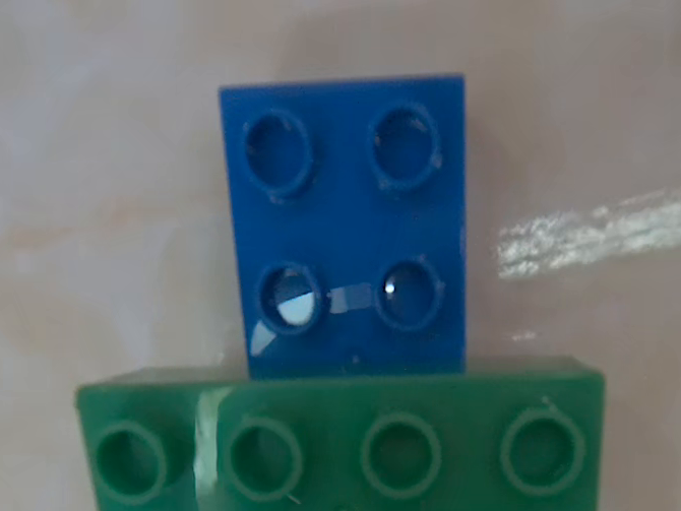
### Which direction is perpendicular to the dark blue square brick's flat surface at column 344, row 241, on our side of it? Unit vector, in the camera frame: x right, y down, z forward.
[-0.11, -0.10, -0.99]

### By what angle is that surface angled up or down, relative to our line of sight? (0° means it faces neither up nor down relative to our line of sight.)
Up by 6°.

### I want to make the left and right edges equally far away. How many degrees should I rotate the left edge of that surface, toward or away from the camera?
Turn it toward the camera by 6°.

